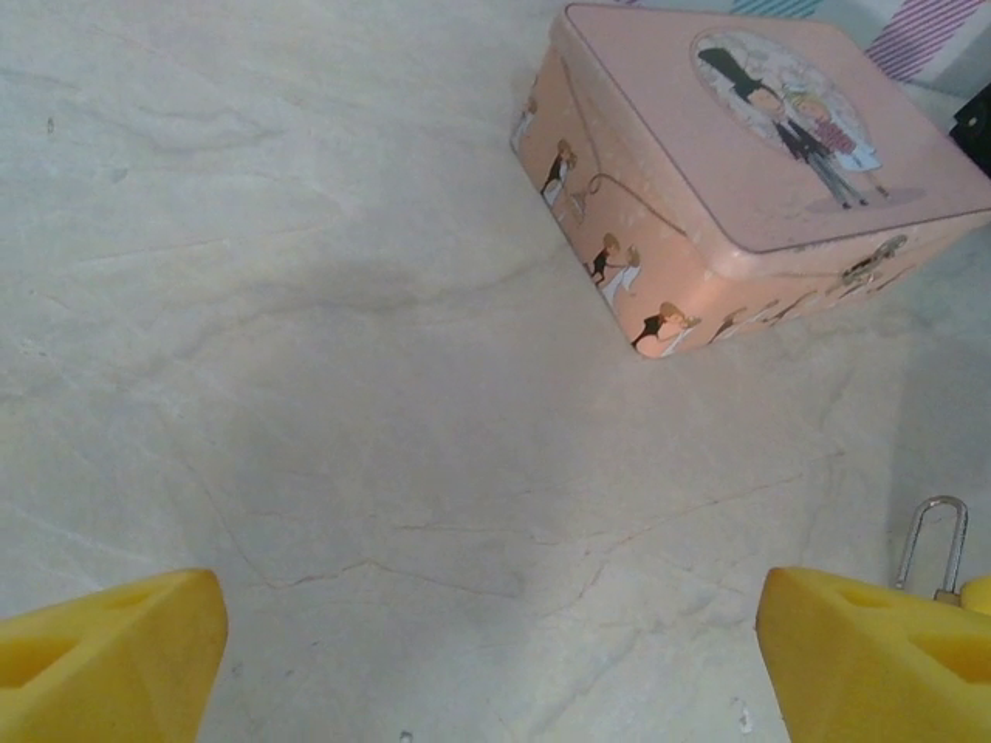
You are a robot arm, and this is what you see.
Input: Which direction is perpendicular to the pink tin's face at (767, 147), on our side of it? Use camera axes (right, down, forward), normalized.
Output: x=0.31, y=-0.49, z=-0.81
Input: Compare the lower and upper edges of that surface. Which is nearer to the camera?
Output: lower
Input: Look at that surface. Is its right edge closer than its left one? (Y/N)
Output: N
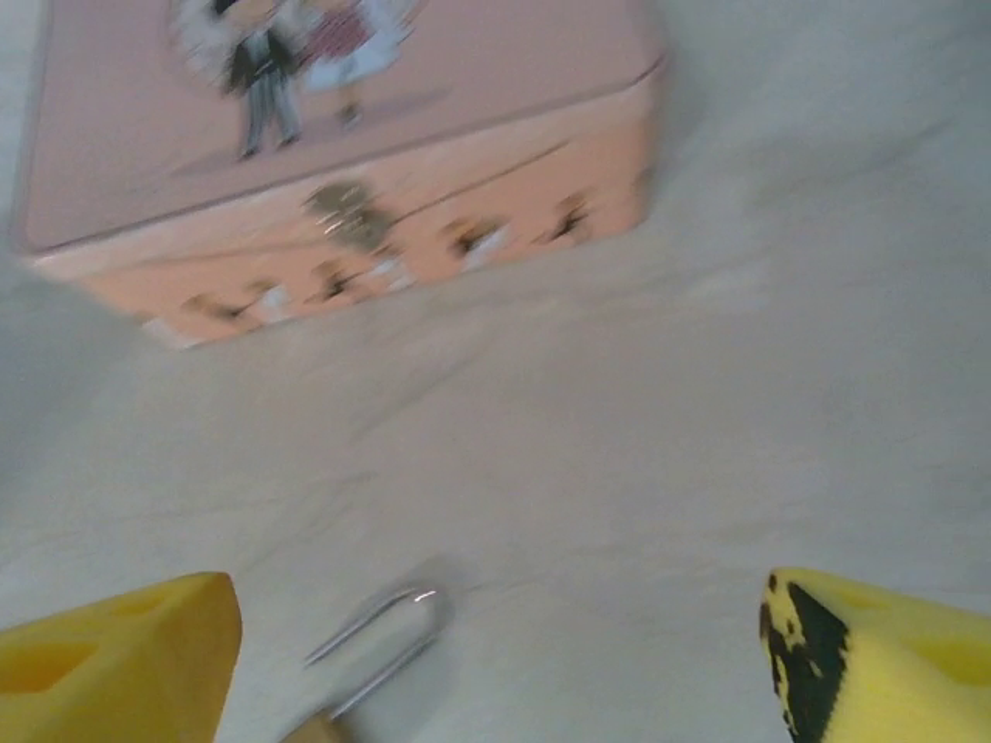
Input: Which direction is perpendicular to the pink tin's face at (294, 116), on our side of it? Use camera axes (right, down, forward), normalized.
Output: x=-0.15, y=-0.36, z=-0.92
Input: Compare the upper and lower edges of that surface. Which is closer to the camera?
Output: lower
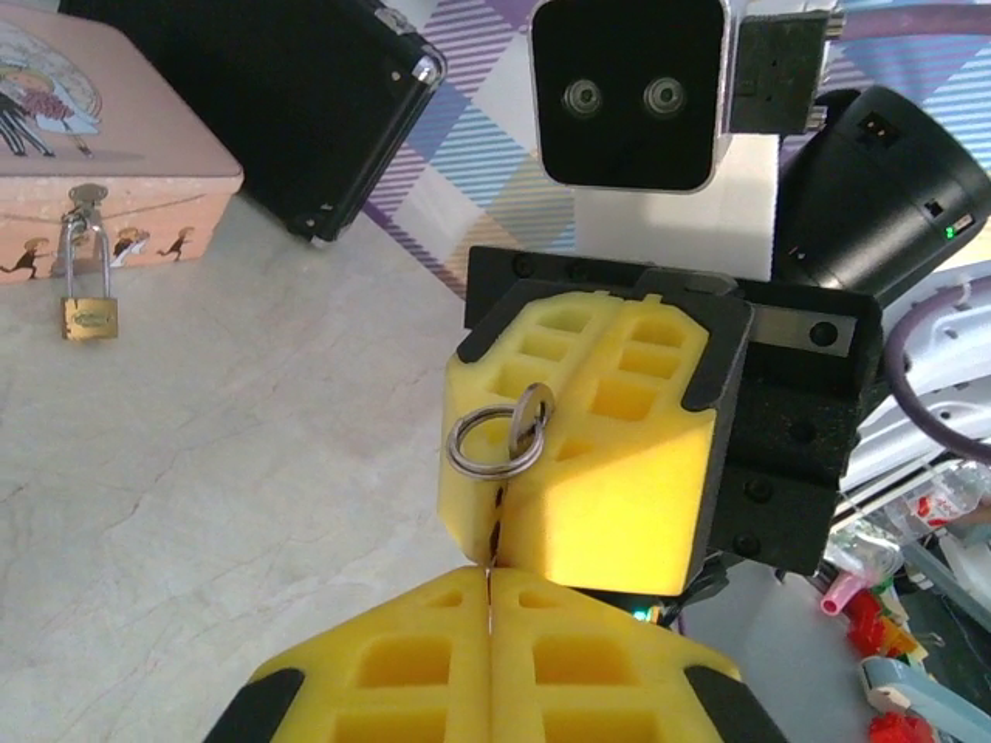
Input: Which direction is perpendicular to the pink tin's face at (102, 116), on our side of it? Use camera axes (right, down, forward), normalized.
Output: x=0.59, y=-0.62, z=-0.52
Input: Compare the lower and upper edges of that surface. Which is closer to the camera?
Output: lower
